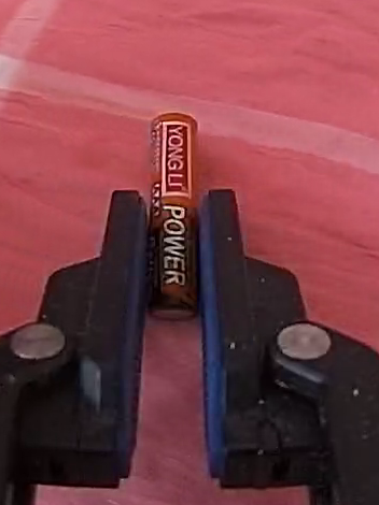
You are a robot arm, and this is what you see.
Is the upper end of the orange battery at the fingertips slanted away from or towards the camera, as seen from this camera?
away from the camera
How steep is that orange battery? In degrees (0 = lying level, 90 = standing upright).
0°
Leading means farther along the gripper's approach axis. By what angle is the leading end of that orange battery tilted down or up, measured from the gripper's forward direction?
33° up
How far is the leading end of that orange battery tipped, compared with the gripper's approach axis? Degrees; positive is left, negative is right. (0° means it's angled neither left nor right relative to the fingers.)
-1
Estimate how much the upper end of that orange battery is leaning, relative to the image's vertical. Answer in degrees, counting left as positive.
-1
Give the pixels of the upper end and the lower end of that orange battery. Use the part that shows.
(175, 113) and (173, 318)
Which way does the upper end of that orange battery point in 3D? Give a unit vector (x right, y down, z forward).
x=0.00, y=-0.90, z=0.43
